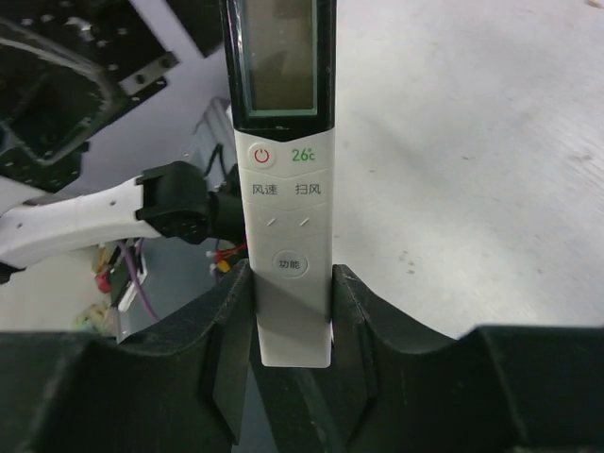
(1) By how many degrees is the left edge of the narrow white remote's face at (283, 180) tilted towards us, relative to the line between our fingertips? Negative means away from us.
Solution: -2
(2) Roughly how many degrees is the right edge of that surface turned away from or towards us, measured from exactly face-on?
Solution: 4 deg towards.
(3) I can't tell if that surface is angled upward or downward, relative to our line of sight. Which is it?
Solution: Down.
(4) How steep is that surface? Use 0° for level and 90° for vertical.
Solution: 61 deg.
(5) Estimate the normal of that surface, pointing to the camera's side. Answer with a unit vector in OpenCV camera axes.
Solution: [-0.02, 0.50, -0.87]
